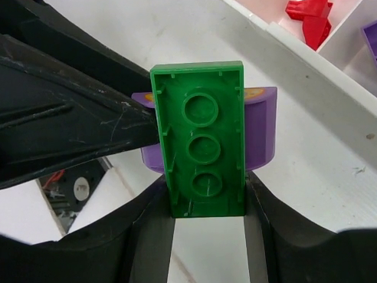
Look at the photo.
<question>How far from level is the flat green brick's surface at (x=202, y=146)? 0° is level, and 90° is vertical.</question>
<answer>43°</answer>
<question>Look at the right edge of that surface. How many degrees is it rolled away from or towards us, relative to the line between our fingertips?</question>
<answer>3° away from us</answer>
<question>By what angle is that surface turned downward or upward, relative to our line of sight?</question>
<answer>23° downward</answer>
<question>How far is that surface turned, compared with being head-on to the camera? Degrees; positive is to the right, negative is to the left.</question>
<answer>-1</answer>
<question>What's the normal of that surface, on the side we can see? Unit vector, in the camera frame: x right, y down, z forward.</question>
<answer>[-0.05, 0.38, -0.92]</answer>
